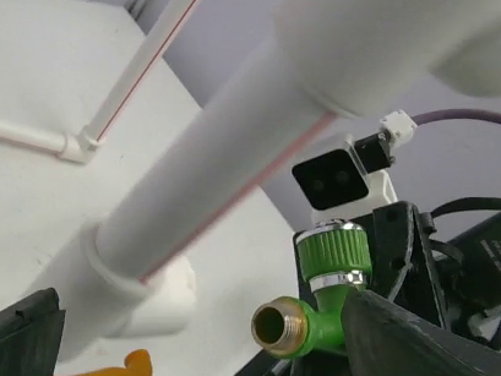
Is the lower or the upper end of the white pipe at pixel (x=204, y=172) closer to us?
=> upper
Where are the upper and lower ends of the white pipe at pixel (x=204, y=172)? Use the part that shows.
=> (x=302, y=72) and (x=110, y=268)
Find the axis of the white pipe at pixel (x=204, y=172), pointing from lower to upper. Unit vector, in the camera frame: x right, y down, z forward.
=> [0.64, -0.57, -0.52]
